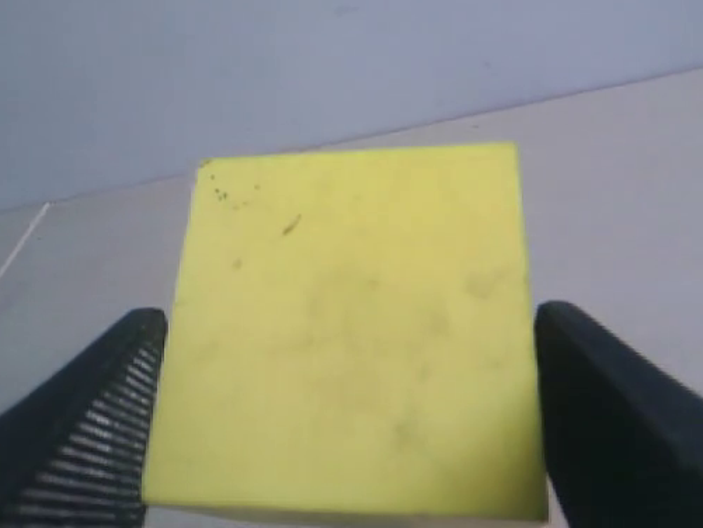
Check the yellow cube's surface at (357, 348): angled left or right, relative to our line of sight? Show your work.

Normal (right, down, forward): (-0.19, -0.41, -0.90)
Result: Left

